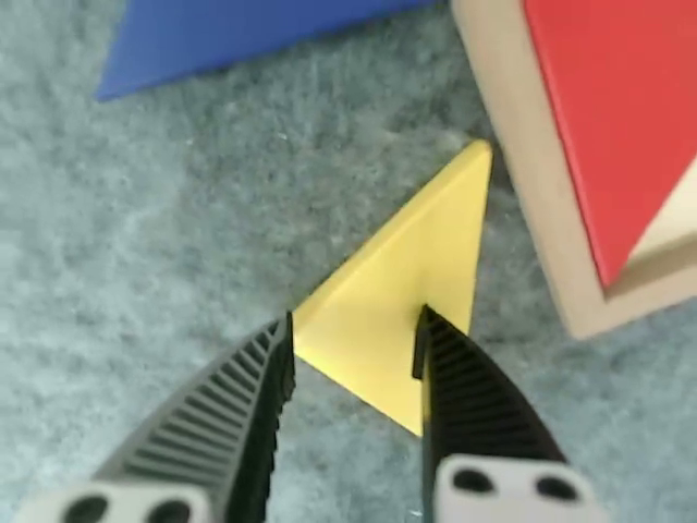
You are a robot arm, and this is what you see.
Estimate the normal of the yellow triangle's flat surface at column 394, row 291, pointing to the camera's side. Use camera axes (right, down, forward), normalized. x=0.10, y=0.44, z=-0.89
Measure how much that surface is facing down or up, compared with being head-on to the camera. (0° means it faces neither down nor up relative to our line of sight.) 30° down
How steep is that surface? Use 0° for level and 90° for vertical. 3°
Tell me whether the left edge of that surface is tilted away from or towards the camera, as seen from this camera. Towards
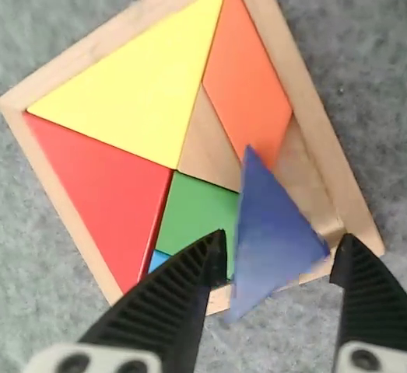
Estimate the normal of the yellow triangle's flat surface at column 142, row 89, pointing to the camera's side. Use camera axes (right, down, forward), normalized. x=-0.37, y=0.21, z=-0.91
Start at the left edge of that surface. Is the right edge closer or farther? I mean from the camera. Closer
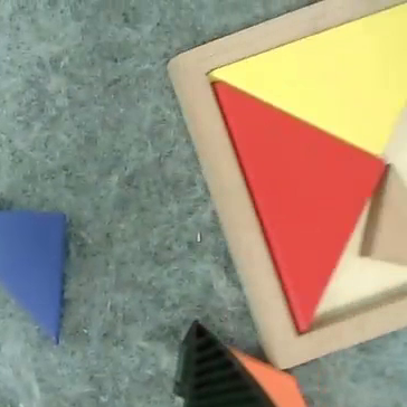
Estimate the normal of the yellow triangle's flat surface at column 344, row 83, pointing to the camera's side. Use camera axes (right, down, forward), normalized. x=0.29, y=-0.12, z=-0.95
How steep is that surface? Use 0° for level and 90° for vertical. 0°
